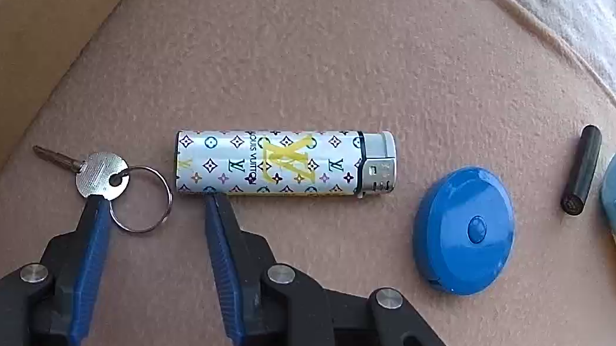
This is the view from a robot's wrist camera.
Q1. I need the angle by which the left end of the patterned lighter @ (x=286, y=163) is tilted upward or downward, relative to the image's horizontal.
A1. Up by 1 degree.

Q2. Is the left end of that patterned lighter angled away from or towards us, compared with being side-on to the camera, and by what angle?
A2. Towards by 11 degrees.

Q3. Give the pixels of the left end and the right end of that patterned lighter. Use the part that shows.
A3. (x=176, y=160) and (x=396, y=163)

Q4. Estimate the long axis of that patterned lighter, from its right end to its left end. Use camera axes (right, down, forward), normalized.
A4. x=-0.97, y=-0.02, z=-0.23

